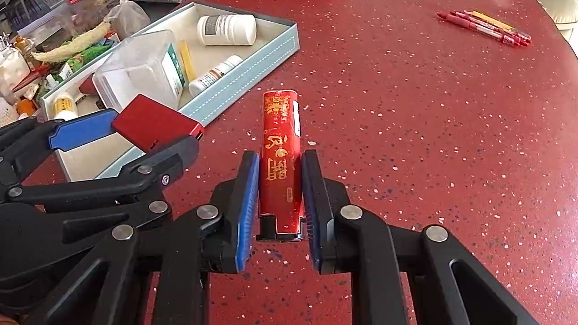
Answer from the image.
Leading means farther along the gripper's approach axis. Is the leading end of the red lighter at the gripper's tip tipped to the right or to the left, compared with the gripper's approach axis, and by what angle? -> 1° to the right
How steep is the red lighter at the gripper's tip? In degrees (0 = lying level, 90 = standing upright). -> 8°
